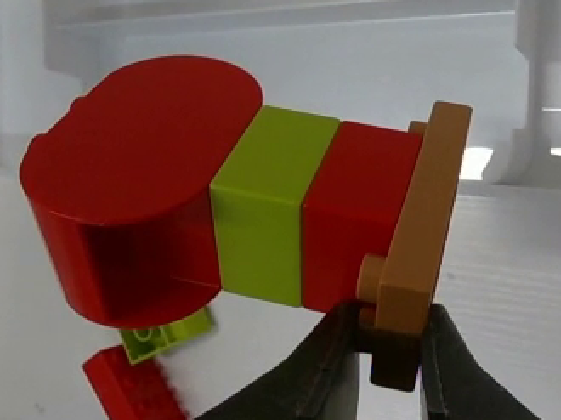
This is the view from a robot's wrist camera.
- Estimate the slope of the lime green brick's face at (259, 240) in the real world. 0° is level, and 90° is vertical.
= 35 degrees
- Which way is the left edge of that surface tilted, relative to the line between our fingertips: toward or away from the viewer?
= away from the viewer
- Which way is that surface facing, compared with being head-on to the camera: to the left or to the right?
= to the left
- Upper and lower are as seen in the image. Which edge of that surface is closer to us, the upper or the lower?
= the upper edge
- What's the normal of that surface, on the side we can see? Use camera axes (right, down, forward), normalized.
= x=-0.31, y=0.60, z=-0.74
